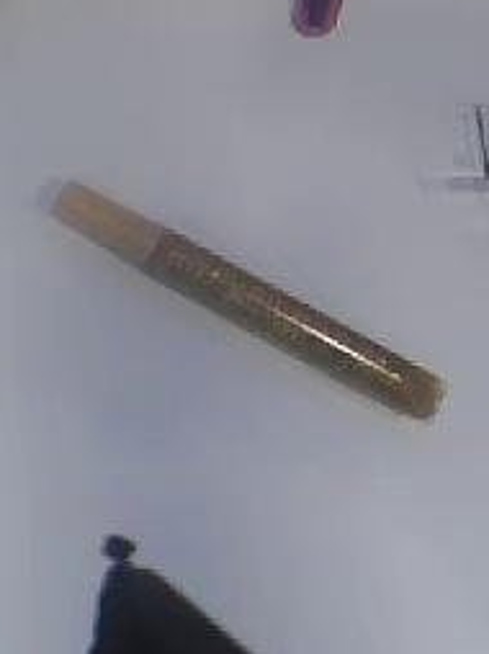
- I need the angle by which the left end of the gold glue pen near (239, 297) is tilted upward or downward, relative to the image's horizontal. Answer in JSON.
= {"direction": "up", "degrees": 29}
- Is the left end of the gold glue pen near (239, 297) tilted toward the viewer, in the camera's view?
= yes
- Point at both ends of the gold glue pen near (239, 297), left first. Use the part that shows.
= (58, 196) and (439, 408)
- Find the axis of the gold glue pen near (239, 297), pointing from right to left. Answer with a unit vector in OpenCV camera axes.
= x=-0.83, y=-0.50, z=-0.26
